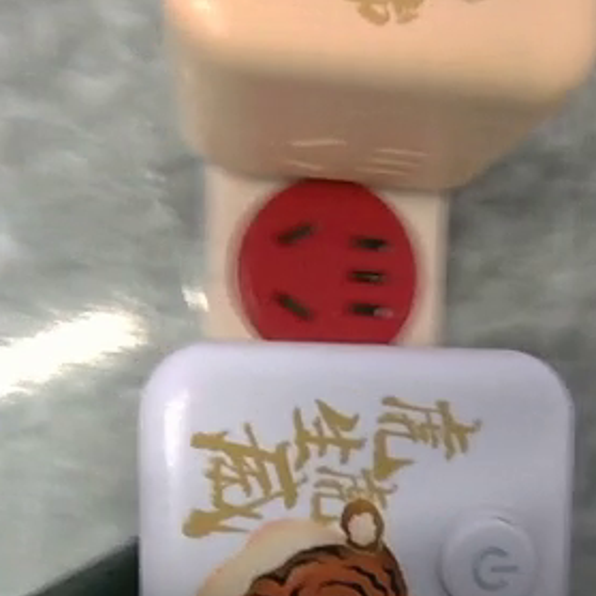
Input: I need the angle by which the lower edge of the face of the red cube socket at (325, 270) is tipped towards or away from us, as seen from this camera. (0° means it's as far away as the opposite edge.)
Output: 8° towards us
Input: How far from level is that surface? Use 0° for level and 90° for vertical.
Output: 2°
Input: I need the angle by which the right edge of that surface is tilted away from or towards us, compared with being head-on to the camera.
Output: 7° away from us
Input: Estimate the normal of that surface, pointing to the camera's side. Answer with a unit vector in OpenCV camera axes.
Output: x=0.08, y=-0.10, z=-0.99
